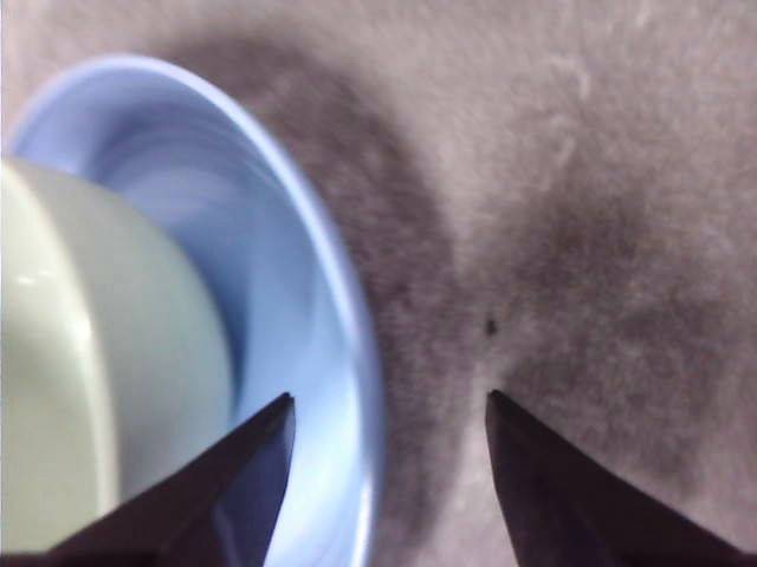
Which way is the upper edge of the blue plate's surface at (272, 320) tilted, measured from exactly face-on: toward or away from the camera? toward
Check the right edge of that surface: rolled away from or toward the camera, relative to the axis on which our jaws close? toward
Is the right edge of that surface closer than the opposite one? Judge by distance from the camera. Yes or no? yes
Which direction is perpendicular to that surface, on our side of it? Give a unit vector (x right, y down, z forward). (-0.56, 0.14, -0.82)
